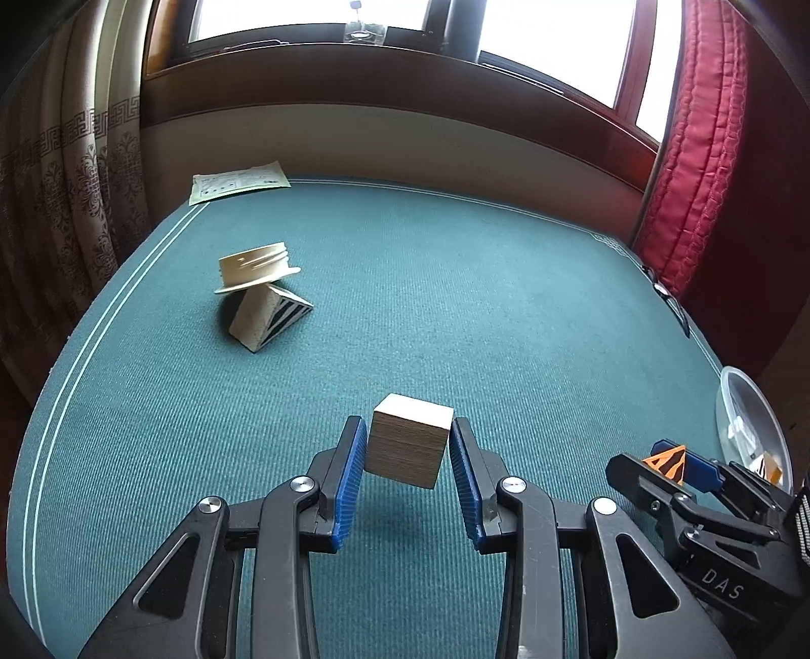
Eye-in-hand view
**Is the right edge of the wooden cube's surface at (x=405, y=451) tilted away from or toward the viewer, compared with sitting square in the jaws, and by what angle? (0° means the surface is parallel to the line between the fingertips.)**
toward by 12°

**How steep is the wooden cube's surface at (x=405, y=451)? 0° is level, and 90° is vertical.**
54°

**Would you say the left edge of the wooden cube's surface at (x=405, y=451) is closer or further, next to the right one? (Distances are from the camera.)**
further

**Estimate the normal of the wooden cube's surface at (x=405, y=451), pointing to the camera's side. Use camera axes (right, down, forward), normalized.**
[-0.19, 0.06, -0.98]

